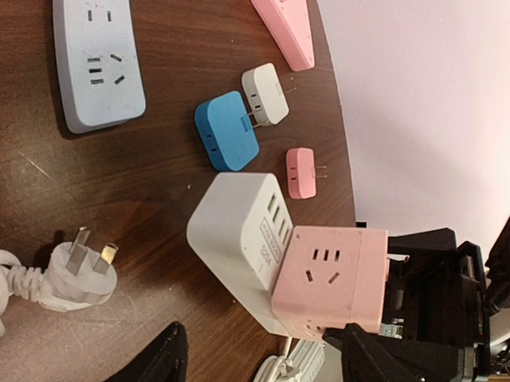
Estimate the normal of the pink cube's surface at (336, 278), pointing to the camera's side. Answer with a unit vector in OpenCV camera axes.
[-0.31, -0.72, -0.62]

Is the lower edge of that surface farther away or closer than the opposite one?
Closer.

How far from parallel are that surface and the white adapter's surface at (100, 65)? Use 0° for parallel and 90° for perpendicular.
83°.

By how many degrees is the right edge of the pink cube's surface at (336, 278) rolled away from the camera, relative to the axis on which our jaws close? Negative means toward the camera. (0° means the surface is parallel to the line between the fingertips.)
-17

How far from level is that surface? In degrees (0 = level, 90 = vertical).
82°.

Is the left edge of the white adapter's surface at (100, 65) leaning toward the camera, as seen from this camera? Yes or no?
Yes.

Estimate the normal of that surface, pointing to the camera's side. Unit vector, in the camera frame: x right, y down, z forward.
[0.81, -0.03, -0.58]

